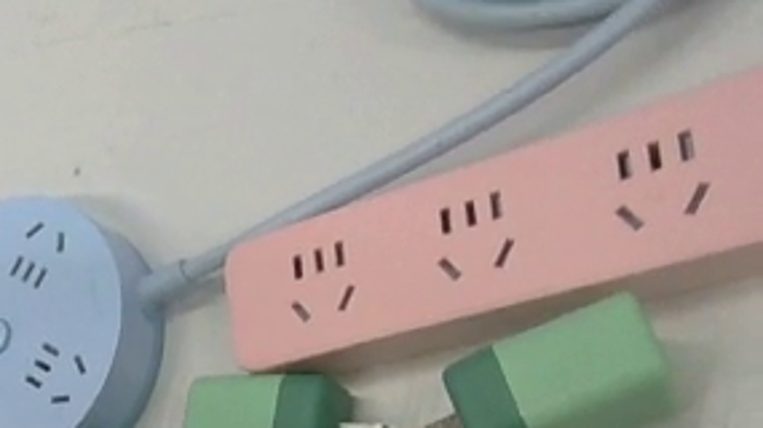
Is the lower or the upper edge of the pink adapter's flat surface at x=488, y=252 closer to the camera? The lower edge
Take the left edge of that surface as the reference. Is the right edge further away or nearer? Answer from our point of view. Nearer
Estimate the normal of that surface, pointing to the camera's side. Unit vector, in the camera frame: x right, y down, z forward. [-0.32, -0.36, -0.88]
